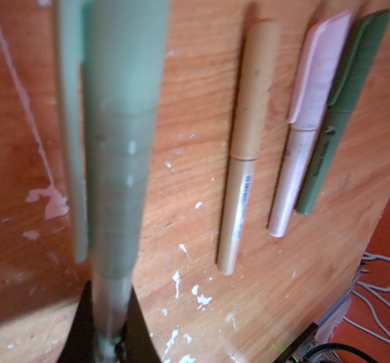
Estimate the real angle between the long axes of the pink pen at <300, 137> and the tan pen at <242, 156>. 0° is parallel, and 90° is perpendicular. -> 2 degrees
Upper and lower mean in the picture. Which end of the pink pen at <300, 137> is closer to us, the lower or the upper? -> Upper
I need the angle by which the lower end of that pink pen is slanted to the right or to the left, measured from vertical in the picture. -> Left by 14 degrees
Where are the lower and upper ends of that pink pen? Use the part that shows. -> <276, 237> and <331, 14>
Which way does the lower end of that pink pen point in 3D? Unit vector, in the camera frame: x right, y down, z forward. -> [-0.05, 0.89, 0.46]
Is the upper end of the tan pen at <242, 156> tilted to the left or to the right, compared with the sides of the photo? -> Right
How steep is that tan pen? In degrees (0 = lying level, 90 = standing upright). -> 1 degree
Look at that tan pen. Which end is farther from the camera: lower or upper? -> Lower
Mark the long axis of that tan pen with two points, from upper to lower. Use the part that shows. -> <265, 20> and <223, 273>
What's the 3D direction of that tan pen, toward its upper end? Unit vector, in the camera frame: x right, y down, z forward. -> [0.07, -0.90, -0.44]
